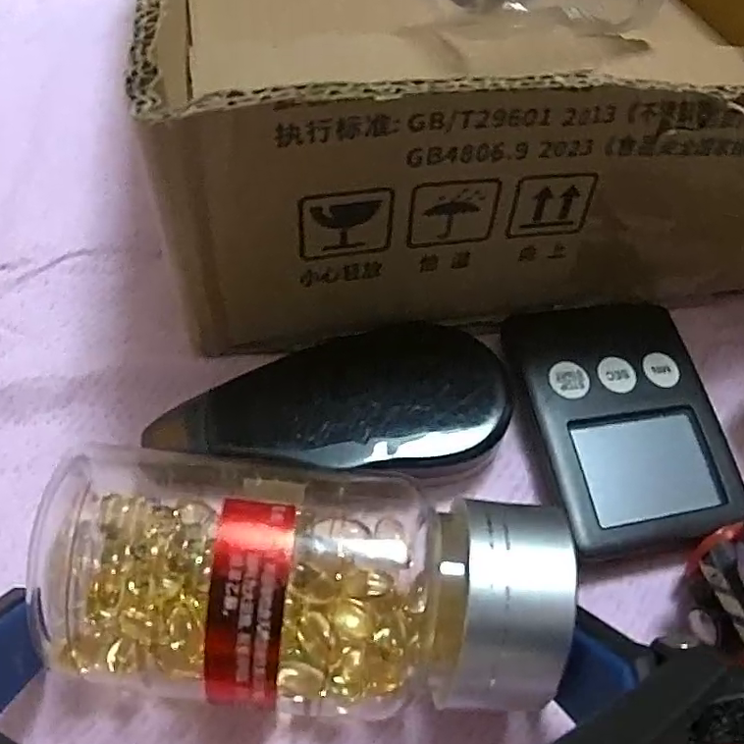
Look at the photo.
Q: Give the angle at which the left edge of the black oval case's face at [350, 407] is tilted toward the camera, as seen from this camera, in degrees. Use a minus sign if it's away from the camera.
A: 3
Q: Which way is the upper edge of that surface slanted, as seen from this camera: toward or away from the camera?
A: away
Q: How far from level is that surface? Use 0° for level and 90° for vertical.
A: 1 degree
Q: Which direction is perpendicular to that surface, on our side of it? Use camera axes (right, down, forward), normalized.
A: (0.06, -0.57, -0.82)
